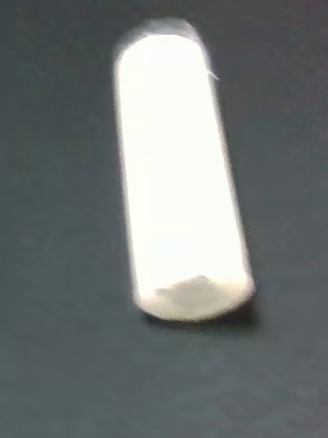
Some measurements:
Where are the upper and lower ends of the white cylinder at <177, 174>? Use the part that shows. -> <154, 20> and <199, 320>
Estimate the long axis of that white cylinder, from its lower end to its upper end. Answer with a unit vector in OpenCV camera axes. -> [-0.13, -0.82, 0.55]
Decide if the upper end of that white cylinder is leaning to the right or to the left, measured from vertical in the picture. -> left
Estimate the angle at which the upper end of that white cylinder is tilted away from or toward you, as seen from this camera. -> away by 37 degrees
